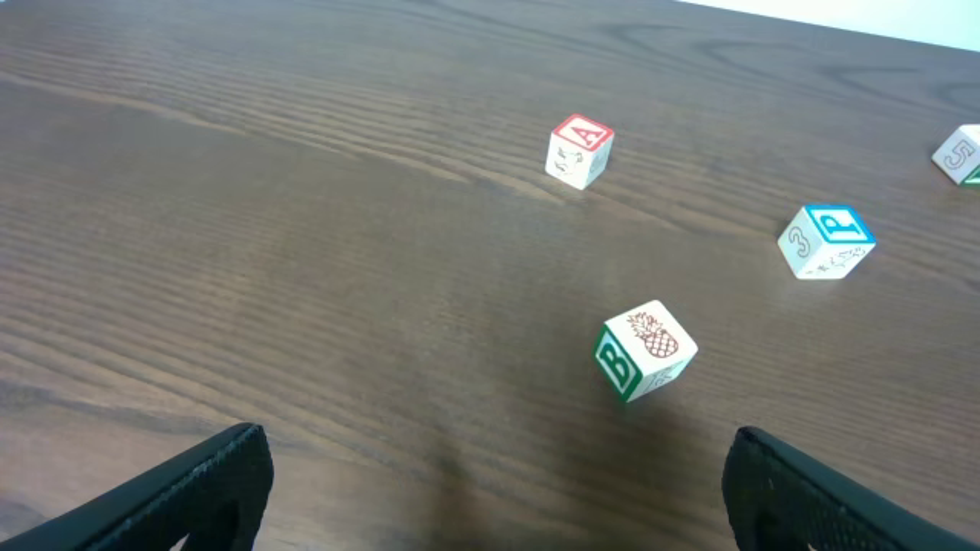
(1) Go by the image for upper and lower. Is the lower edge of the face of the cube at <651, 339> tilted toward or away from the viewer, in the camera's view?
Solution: Toward.
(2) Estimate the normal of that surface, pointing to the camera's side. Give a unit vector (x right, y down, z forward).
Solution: x=0.04, y=-0.60, z=-0.80
